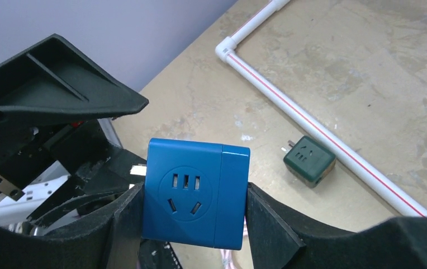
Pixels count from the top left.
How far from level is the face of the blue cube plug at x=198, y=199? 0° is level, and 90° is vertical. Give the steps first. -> Normal (right, down, forward): x=-0.07, y=-0.10, z=-0.99
Up: x=-0.38, y=-0.37, z=-0.85
Result: 25 deg.
